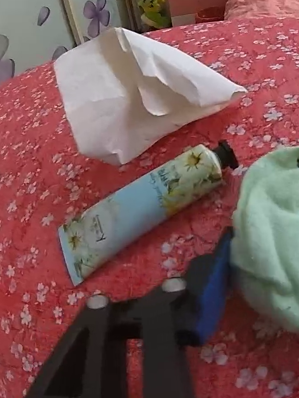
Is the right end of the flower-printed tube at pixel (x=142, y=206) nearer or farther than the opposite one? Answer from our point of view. Nearer
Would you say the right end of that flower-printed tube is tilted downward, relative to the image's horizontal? No
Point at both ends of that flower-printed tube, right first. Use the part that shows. (x=232, y=151) and (x=59, y=263)
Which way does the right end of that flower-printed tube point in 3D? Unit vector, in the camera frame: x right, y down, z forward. (0.83, -0.51, -0.20)
